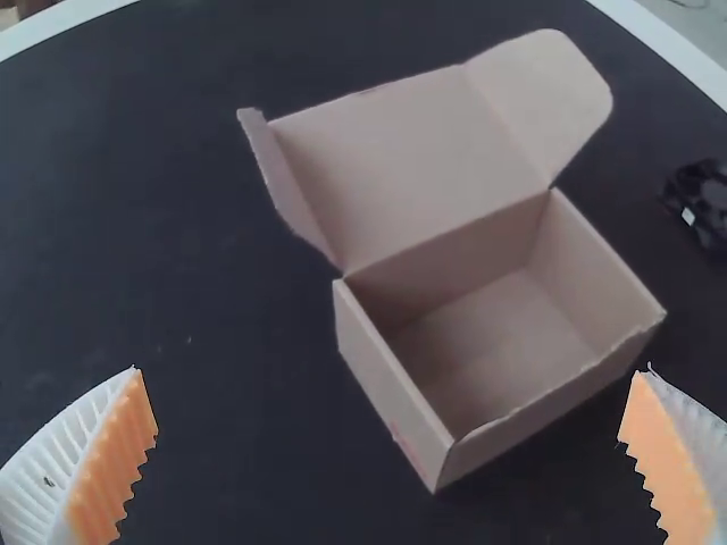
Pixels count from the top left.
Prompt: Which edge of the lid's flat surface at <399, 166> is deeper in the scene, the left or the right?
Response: the right edge

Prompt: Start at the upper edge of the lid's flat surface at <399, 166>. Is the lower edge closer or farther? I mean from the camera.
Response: closer

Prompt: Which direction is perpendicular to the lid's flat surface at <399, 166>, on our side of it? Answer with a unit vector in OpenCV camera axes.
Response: (0.09, -0.42, -0.90)

